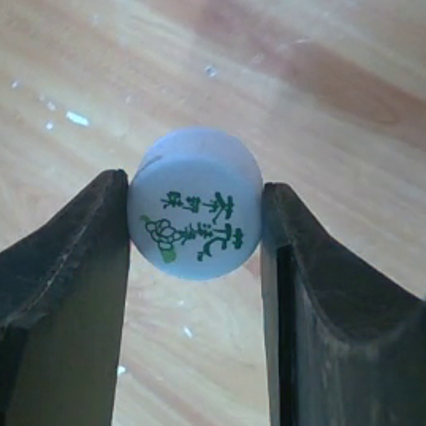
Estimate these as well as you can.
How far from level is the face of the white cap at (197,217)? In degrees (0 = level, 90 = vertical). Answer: 28 degrees
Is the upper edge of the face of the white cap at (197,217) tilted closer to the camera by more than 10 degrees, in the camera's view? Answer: Yes
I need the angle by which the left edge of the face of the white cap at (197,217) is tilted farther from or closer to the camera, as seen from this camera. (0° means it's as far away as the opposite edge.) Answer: 3 degrees farther
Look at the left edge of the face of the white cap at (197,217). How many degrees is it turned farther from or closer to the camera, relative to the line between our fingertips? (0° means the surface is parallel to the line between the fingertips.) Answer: 0 degrees
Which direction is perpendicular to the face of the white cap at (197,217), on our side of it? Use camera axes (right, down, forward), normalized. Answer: x=-0.02, y=0.46, z=-0.89
